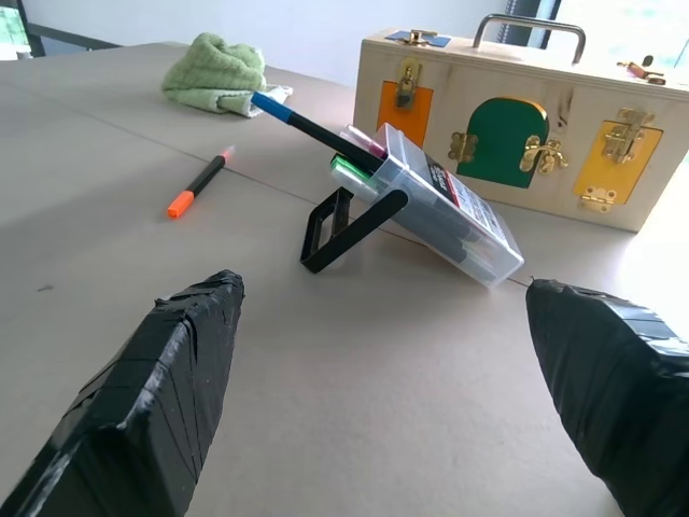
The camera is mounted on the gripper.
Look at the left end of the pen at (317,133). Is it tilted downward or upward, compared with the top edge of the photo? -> up
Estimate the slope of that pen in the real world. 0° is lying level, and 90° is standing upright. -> 16 degrees
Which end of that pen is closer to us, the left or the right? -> right
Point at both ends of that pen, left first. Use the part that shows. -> (253,95) and (379,169)
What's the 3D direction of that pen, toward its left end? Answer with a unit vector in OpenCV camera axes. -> [-0.84, -0.53, 0.10]
